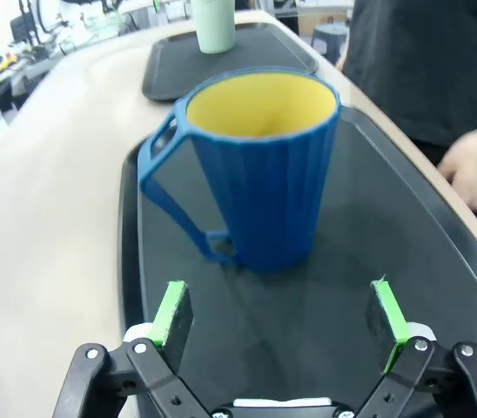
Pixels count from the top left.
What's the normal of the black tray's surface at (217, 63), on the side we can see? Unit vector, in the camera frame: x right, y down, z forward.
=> [-0.12, -0.67, -0.73]
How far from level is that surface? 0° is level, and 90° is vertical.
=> 0°
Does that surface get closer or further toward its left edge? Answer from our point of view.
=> Further
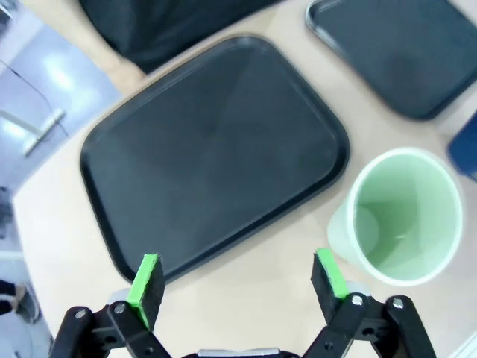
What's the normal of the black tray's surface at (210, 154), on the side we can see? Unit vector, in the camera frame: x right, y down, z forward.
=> [-0.17, -0.24, -0.95]
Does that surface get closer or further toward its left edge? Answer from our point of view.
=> Further
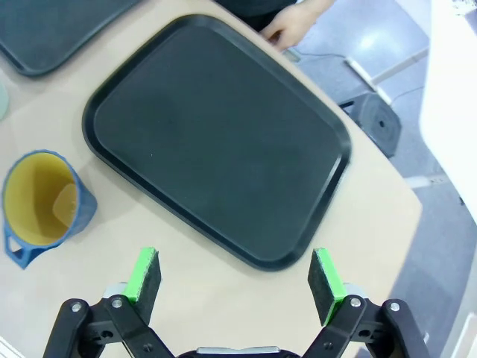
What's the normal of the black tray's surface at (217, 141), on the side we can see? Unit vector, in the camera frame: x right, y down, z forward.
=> [0.32, -0.13, -0.94]
